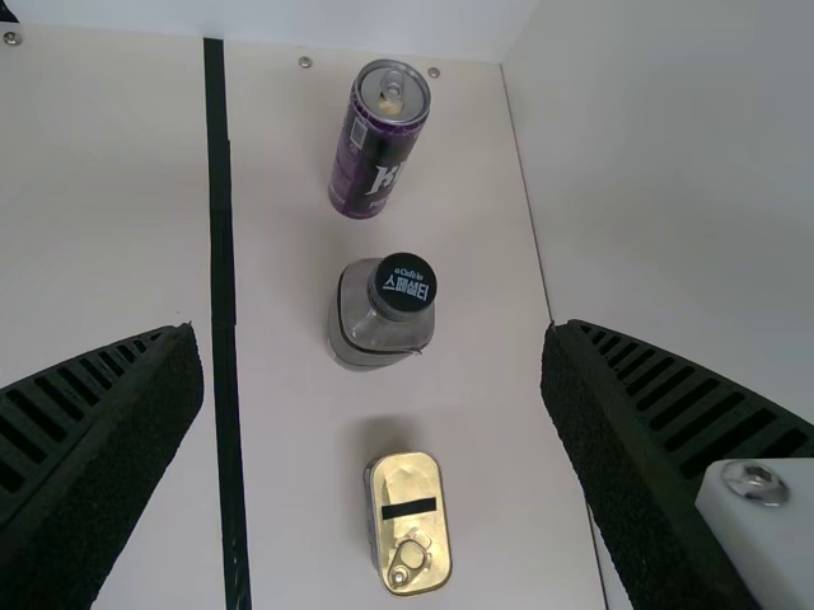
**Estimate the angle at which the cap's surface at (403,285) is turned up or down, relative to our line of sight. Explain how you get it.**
Normal (right, down, forward): [0.25, -0.26, -0.93]
Result: up by 18 deg

